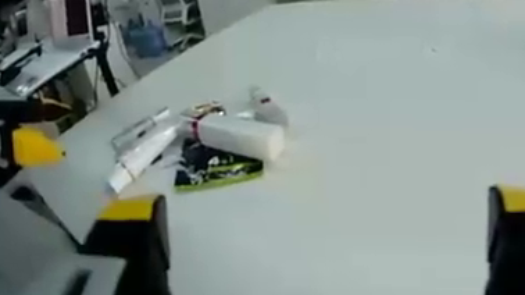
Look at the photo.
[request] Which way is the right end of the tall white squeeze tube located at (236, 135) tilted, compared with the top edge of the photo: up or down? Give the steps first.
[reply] Ends: right (284, 144); left (189, 124)
Result: down
